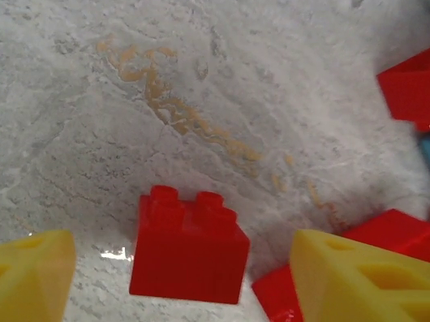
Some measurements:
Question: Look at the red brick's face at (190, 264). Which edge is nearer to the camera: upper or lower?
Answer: The upper edge.

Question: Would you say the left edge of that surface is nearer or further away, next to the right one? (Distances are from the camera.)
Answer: Nearer.

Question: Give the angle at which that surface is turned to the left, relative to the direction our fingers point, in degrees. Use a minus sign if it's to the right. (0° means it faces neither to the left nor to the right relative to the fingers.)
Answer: -6

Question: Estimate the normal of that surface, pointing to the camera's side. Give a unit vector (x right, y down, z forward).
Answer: (0.20, 0.19, -0.96)

